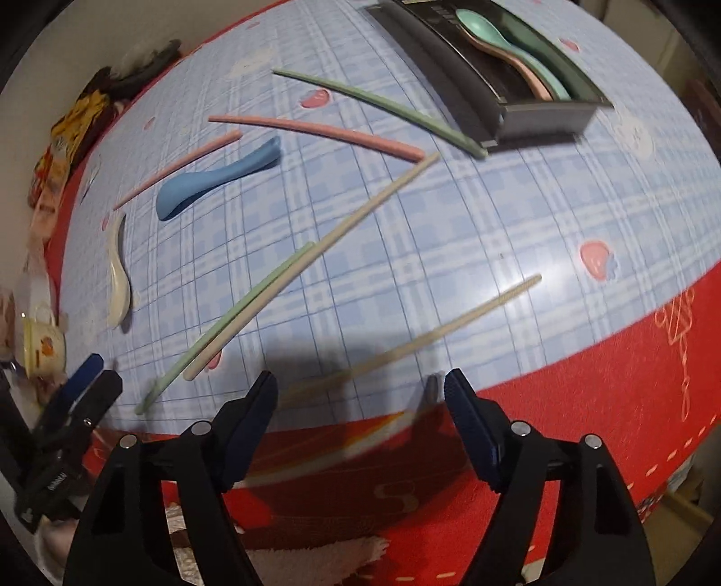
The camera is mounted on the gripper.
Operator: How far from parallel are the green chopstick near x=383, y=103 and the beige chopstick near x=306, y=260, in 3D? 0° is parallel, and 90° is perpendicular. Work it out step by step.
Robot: Ends: left x=272, y=70; right x=486, y=156
Axis, right to left (right, down, forward): [-0.72, -0.63, 0.28]
Other ends: right x=439, y=153; left x=184, y=379
Other axis, left to right: [0.77, -0.63, -0.10]
Result: 80°.
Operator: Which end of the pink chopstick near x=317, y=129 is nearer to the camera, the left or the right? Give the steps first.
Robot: Ends: left x=208, y=118; right x=424, y=157
Axis, right to left (right, down, forward): [-0.85, -0.44, 0.29]
Result: The right end.
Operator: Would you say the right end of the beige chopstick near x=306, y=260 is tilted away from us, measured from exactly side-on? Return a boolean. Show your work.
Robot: Ends: right x=439, y=153; left x=184, y=379
Axis, left to right (right, down, forward): [0.77, -0.63, -0.10]
Result: False
